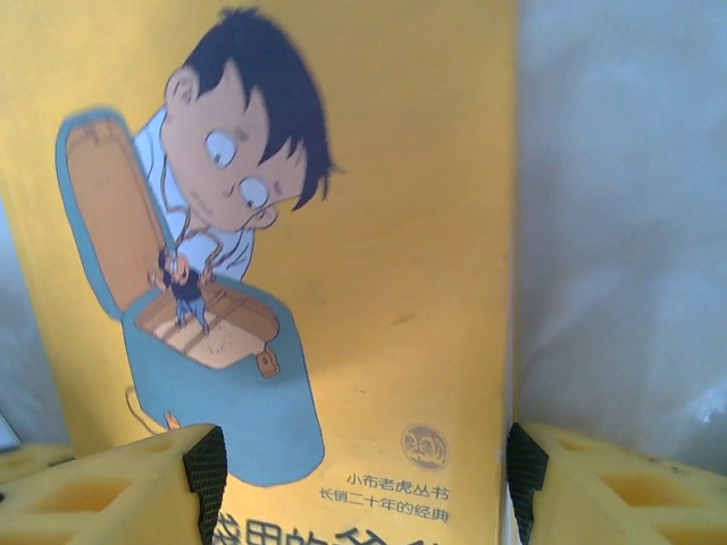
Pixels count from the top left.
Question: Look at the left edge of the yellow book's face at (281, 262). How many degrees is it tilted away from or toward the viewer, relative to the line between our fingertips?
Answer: Away by 22°

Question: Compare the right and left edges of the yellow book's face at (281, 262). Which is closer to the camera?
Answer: Right

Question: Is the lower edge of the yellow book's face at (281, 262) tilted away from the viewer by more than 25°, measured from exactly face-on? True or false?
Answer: False

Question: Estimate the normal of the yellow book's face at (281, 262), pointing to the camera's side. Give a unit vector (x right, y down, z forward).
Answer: [-0.38, 0.22, -0.90]

